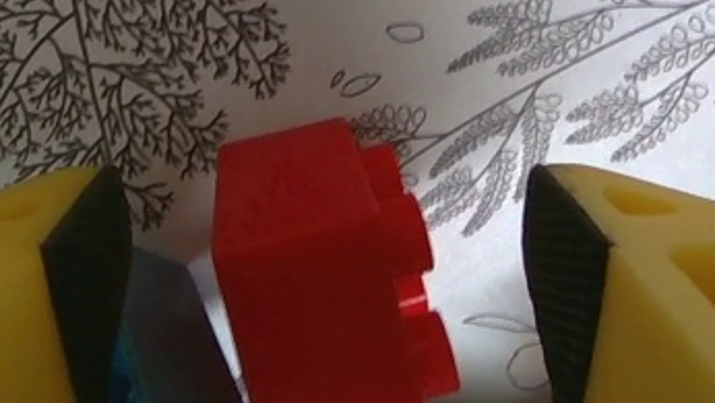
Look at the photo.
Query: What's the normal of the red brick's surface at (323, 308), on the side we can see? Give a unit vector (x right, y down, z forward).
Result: [0.09, 0.41, -0.91]
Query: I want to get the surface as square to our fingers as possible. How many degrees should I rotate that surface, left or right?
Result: turn it 3° left
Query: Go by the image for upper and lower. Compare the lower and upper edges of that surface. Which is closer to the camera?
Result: the upper edge
